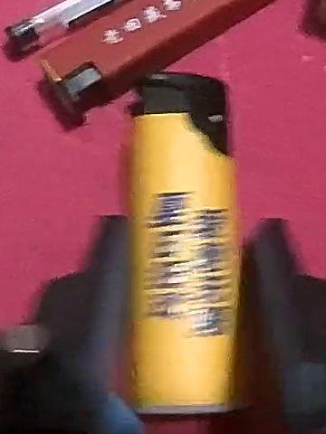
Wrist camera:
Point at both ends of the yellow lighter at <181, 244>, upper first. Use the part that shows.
<178, 73> and <184, 413>

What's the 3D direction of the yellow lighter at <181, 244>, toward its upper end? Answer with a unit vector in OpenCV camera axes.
(0.00, -0.94, 0.33)

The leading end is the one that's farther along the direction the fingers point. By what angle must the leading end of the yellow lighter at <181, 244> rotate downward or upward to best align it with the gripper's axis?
turn it 44 deg down

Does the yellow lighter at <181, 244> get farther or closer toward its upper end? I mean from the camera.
farther

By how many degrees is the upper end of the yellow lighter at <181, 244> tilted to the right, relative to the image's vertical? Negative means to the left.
-1

